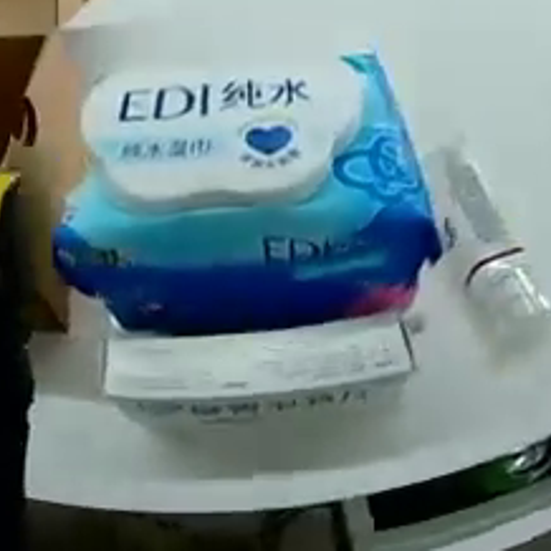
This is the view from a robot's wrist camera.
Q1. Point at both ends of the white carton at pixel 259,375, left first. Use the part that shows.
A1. 103,374 and 412,353

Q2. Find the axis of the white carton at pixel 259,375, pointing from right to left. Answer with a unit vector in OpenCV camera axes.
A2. (-1.00, 0.09, -0.02)

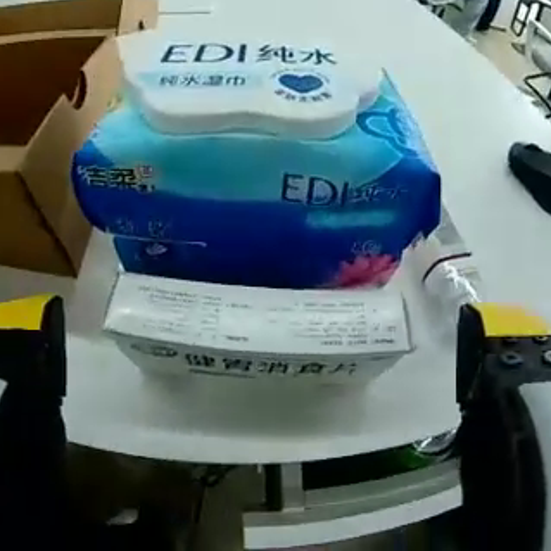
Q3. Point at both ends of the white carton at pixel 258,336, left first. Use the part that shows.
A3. 106,314 and 412,336

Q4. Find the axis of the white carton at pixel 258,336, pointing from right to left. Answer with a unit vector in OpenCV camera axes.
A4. (-1.00, -0.07, -0.04)

